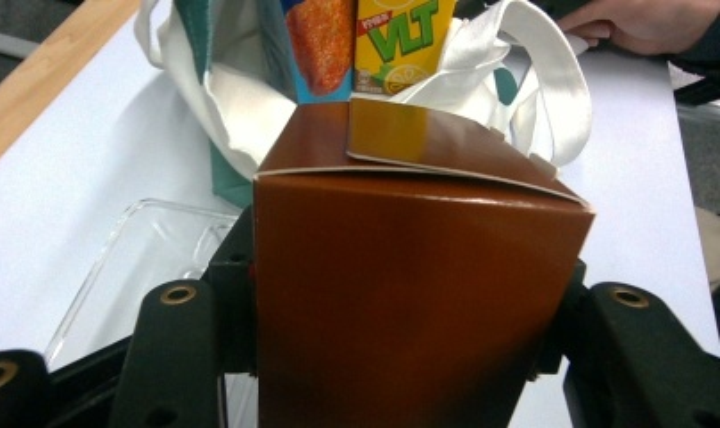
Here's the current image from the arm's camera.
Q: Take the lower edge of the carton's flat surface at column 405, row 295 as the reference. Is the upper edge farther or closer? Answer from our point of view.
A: Closer.
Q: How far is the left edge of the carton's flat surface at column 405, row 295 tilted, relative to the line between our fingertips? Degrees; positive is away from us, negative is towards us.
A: 1
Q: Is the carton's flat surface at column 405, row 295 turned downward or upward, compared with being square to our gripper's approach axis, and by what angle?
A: 6° down.
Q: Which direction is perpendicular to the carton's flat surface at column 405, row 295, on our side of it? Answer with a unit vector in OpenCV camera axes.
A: (0.03, 0.40, -0.92)
